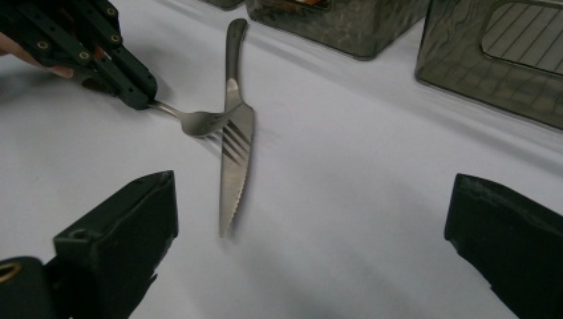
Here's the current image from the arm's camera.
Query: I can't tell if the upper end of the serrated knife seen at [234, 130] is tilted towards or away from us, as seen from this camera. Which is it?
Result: Away.
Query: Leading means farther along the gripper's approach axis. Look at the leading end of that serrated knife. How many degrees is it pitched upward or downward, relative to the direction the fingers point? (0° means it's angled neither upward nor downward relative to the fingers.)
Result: Up by 34 degrees.
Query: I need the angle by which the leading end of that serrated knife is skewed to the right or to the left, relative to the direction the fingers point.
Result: Left by 7 degrees.
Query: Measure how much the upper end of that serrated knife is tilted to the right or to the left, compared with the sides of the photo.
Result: 0 degrees.
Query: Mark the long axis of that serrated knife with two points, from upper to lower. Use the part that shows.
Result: [234, 18] and [234, 235]
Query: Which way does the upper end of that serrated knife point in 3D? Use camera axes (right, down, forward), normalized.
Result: x=-0.10, y=-0.78, z=0.62
